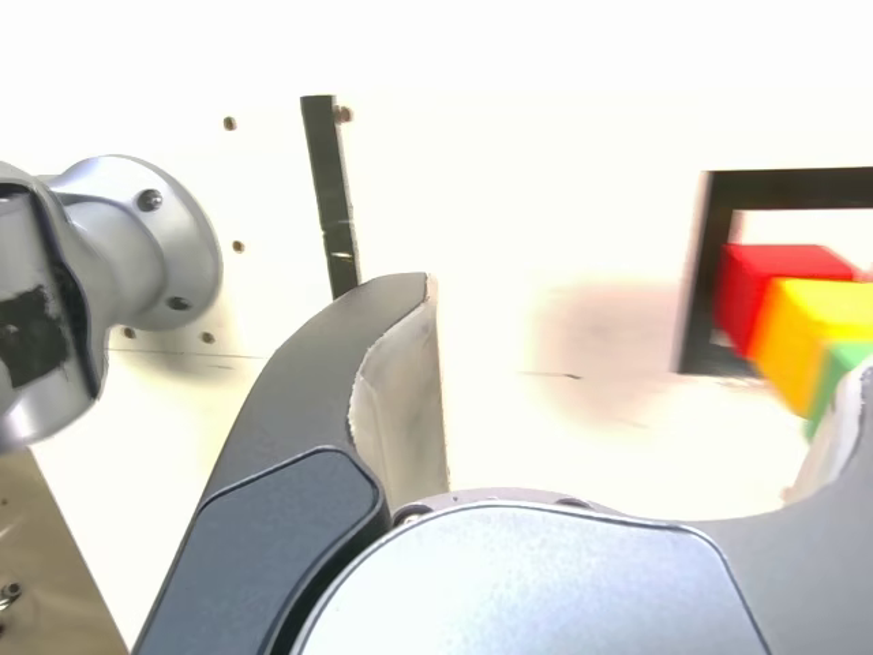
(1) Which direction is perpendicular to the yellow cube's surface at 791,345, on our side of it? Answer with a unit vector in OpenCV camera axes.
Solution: [-1.00, -0.02, 0.07]
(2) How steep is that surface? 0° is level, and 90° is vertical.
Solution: 83 degrees
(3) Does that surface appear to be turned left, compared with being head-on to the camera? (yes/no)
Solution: yes
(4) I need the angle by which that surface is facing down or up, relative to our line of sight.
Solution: up by 2 degrees
